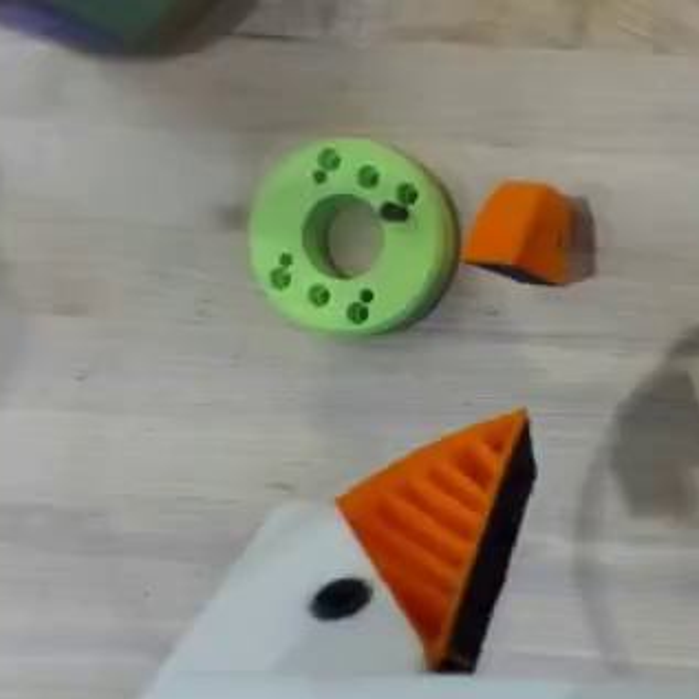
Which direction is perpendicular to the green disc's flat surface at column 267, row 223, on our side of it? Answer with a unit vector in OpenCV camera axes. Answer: x=-0.44, y=-0.01, z=-0.90
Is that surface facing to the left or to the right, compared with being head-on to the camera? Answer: left
